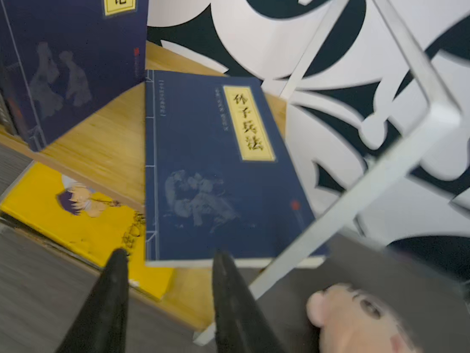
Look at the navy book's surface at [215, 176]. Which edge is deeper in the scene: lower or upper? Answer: upper
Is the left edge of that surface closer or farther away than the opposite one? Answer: closer
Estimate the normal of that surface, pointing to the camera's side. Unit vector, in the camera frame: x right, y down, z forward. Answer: x=0.30, y=-0.54, z=-0.79
